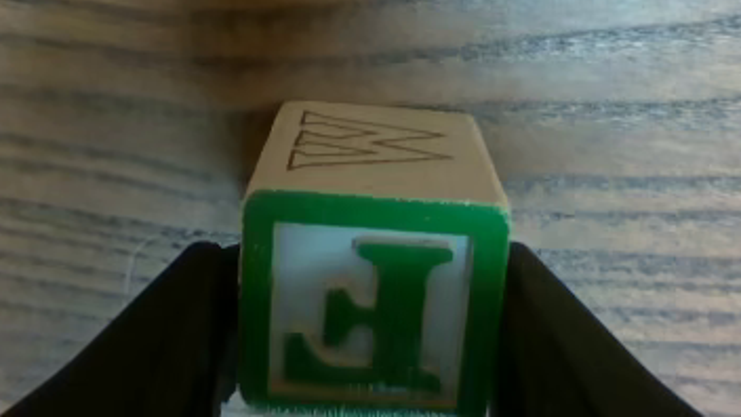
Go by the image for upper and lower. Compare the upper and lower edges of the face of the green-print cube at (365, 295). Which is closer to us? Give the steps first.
Normal (right, down, forward): [0.01, 0.35, -0.94]
Result: the upper edge
